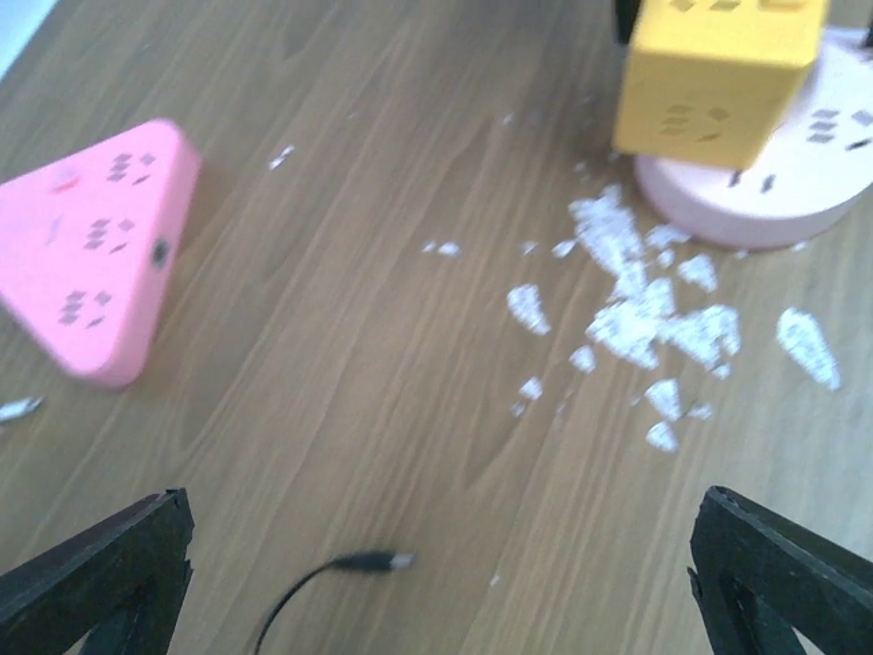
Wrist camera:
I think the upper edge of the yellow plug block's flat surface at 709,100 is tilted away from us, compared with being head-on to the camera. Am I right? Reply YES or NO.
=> NO
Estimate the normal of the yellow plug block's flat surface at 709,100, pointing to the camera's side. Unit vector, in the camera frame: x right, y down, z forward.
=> x=-0.32, y=0.90, z=-0.29
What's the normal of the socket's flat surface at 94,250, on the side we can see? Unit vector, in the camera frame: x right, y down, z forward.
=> x=-0.01, y=-0.31, z=-0.95
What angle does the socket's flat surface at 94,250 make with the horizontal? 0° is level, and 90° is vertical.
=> 11 degrees
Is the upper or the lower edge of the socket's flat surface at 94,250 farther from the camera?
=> Upper
